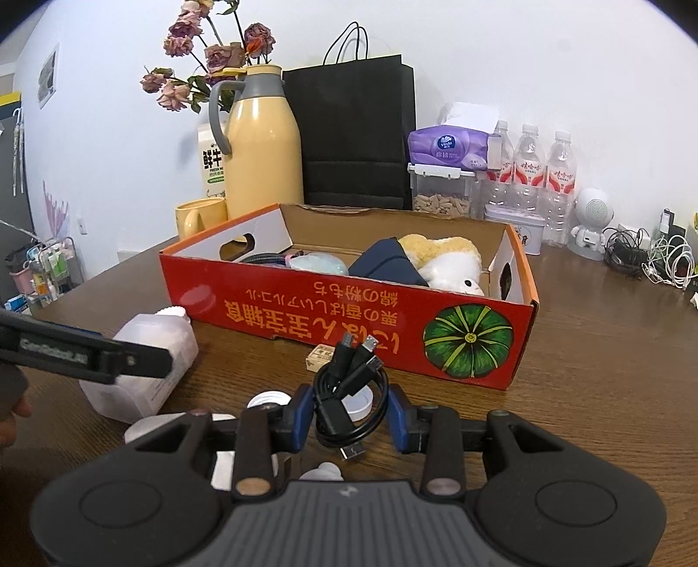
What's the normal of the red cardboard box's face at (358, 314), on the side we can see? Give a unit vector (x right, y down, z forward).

x=-0.37, y=0.43, z=-0.83

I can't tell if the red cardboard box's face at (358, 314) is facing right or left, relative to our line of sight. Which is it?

Left.

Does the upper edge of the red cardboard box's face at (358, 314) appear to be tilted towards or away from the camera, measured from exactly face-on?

Towards the camera.

